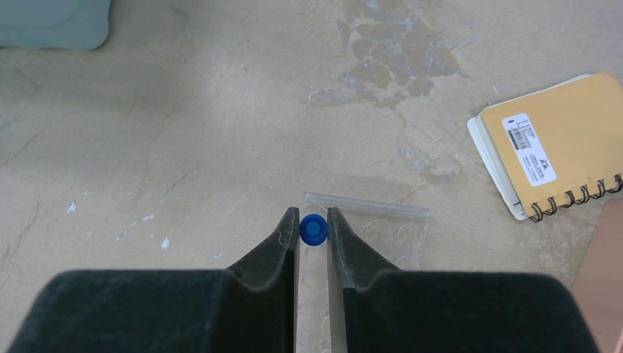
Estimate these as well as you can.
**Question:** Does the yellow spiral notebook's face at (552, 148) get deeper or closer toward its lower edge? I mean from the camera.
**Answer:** Closer

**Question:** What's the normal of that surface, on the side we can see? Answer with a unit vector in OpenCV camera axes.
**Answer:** x=-0.01, y=-0.22, z=-0.97

